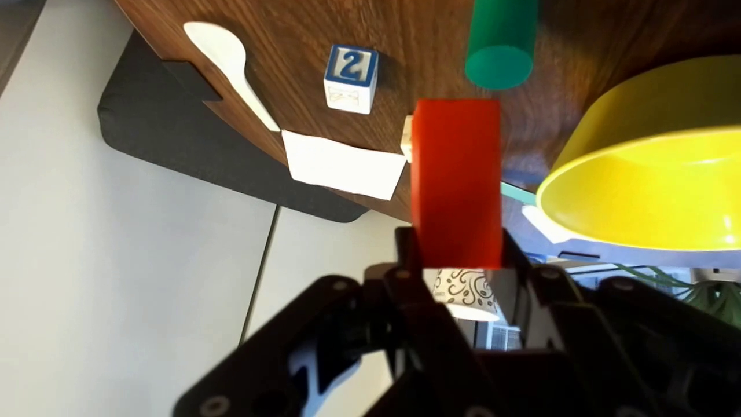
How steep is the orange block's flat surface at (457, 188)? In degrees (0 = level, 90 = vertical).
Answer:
74 deg
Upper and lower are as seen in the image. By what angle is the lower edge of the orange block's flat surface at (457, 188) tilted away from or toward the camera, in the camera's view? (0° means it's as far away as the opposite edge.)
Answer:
Toward the camera by 6 deg
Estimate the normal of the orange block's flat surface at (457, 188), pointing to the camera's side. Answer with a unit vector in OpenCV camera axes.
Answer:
x=-0.06, y=-0.07, z=-1.00
